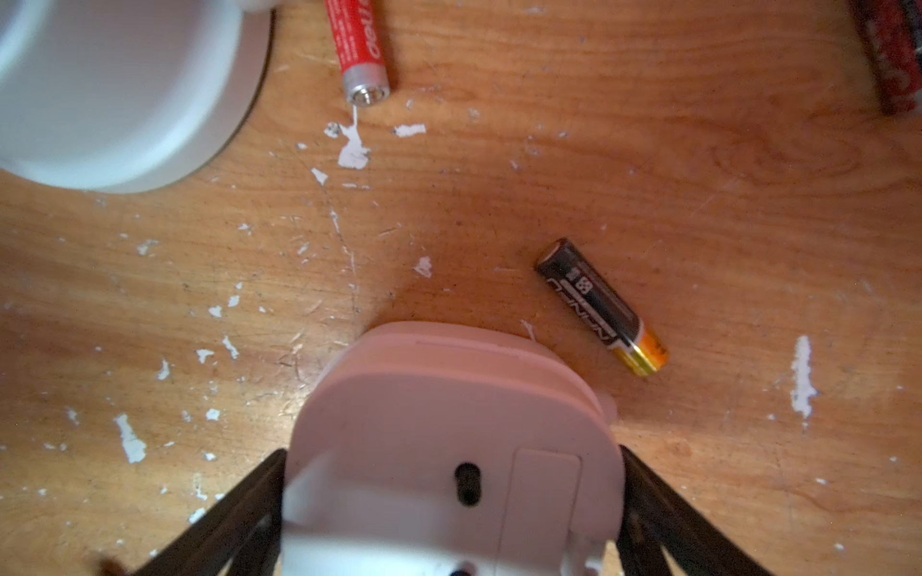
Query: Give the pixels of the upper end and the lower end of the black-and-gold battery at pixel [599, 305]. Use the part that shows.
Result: [547, 249] and [658, 370]
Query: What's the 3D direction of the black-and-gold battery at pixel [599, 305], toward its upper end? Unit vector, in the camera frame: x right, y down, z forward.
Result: (-0.71, -0.70, -0.11)
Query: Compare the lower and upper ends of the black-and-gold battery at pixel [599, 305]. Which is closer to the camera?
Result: upper
